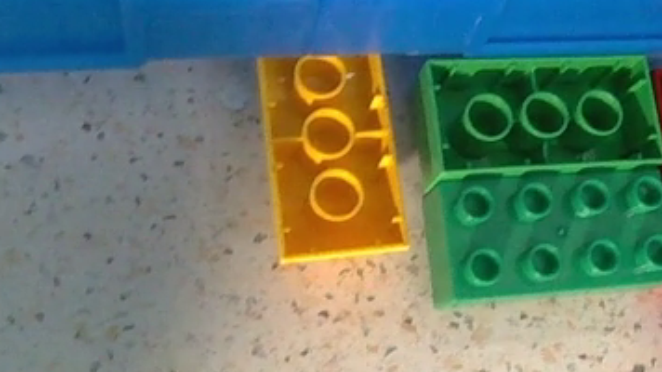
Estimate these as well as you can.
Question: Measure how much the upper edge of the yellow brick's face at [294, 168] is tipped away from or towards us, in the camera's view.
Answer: away by 22°

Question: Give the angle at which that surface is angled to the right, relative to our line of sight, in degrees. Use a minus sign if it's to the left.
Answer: 4

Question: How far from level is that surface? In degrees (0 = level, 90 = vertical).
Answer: 5°

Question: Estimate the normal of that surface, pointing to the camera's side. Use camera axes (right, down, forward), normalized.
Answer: x=0.11, y=-0.35, z=-0.93

